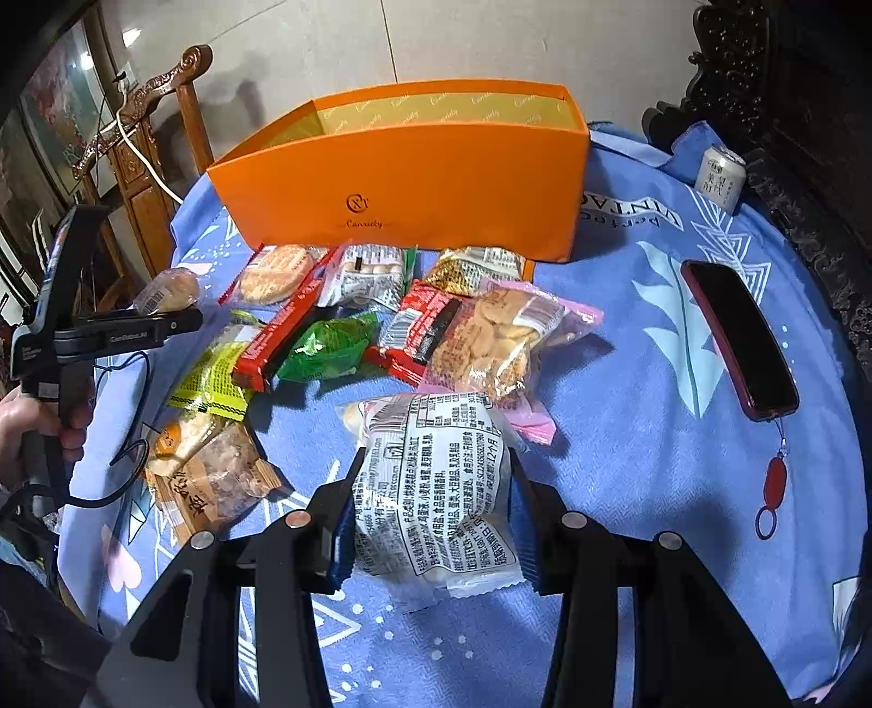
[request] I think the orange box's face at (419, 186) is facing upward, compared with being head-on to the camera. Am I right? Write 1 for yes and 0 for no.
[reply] 0
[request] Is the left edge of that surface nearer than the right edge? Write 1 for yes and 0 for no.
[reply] 0
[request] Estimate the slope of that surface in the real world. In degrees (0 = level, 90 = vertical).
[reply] 89°
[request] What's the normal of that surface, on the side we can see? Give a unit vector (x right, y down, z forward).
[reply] x=-0.24, y=0.82, z=-0.52
